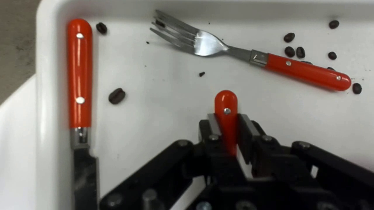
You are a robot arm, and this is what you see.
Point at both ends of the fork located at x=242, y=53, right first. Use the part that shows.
x=350, y=86 and x=150, y=25
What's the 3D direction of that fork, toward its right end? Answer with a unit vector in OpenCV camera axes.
x=0.96, y=0.27, z=0.07
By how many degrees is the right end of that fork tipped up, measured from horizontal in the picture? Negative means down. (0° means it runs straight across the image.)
-17
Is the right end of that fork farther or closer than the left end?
Farther
